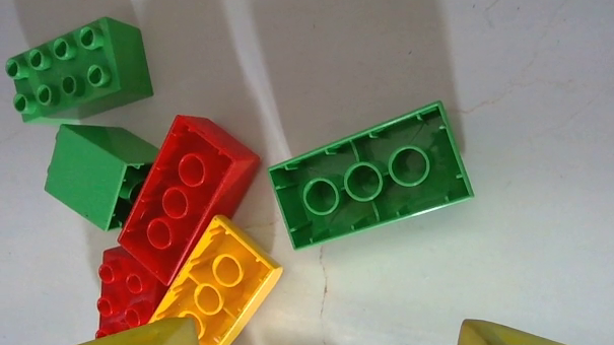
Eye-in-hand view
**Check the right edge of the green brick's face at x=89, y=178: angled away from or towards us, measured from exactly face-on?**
Towards

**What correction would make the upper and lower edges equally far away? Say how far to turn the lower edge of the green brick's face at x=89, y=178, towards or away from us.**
Turn it towards us by 7°

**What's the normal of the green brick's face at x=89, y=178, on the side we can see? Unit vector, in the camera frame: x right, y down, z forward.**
x=-0.37, y=0.05, z=-0.93

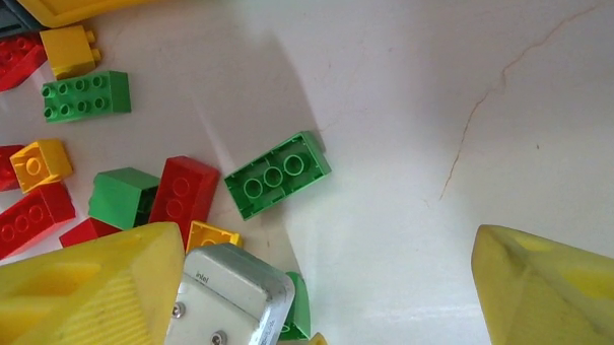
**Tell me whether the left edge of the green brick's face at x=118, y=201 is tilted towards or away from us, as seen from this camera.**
Away

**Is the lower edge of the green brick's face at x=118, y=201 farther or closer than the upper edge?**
Farther

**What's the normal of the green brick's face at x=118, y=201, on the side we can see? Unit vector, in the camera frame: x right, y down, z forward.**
x=-0.28, y=0.14, z=-0.95

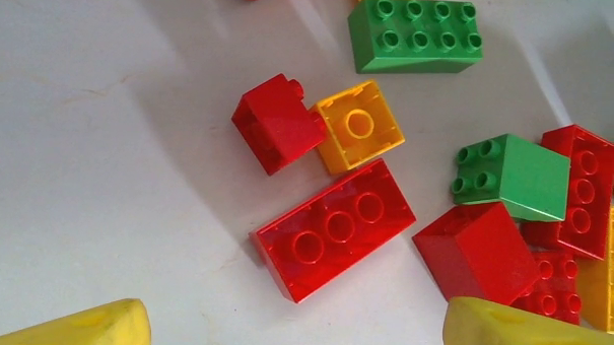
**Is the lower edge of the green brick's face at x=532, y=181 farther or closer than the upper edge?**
Closer

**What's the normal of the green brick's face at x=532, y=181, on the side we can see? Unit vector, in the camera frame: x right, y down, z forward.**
x=0.32, y=-0.17, z=-0.93

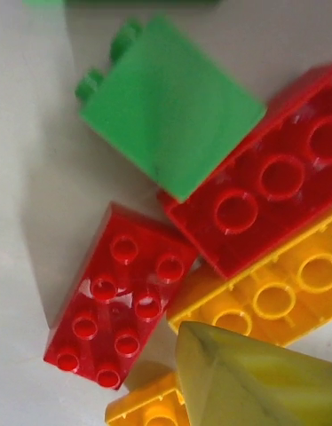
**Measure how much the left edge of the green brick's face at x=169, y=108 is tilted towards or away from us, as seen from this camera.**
Towards by 10°

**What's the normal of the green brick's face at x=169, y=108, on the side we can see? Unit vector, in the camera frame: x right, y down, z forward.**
x=0.17, y=0.27, z=-0.95

